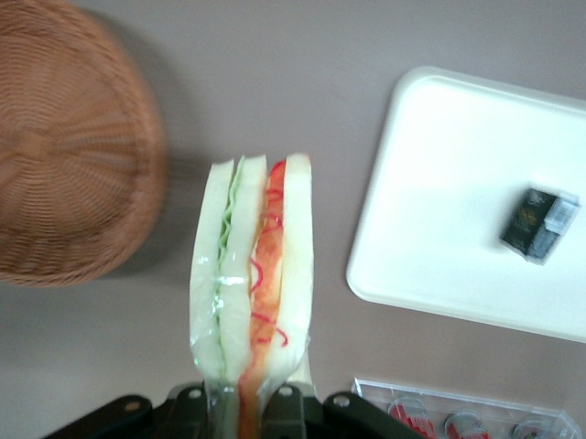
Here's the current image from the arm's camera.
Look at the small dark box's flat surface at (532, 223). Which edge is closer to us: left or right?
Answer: right
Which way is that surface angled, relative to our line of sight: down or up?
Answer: up
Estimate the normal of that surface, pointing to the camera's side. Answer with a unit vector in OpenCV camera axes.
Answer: [-0.93, -0.33, -0.17]
